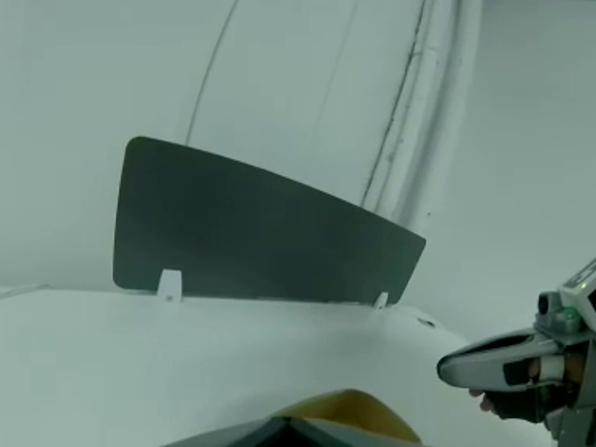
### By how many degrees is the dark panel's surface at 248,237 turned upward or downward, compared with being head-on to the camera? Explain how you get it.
Normal (right, down, forward): (0.51, 0.25, -0.82)
Result: Down by 18°

